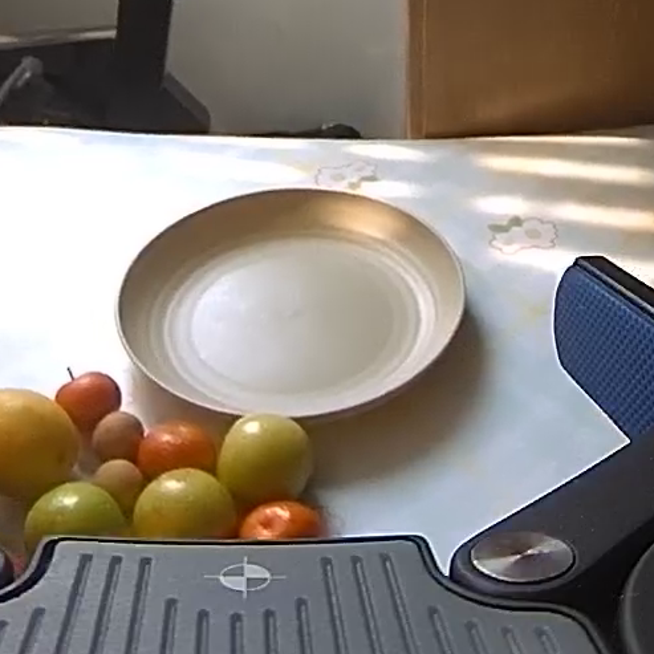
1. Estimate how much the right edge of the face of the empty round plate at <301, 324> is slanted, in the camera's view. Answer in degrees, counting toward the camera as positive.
6
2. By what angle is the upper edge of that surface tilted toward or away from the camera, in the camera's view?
45 degrees away
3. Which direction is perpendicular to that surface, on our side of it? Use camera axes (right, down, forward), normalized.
[-0.06, -0.70, -0.71]
